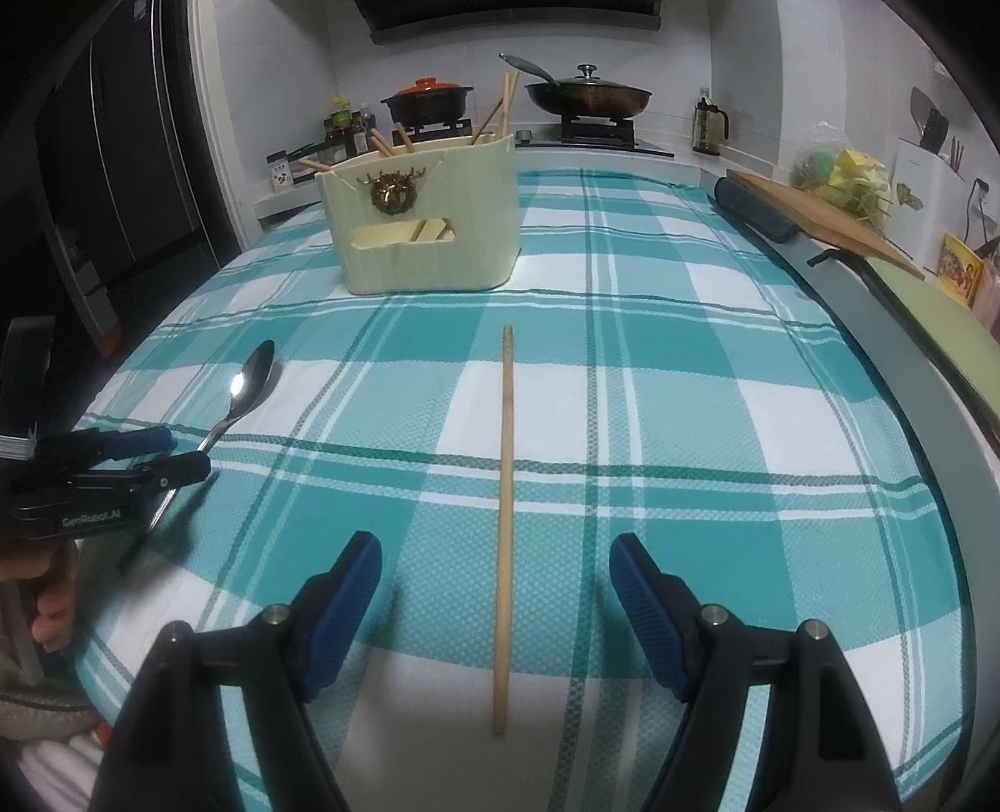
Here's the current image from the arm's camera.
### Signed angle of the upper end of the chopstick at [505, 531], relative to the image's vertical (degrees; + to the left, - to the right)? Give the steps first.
Ends: upper [508, 324]; lower [499, 734]
Result: -1

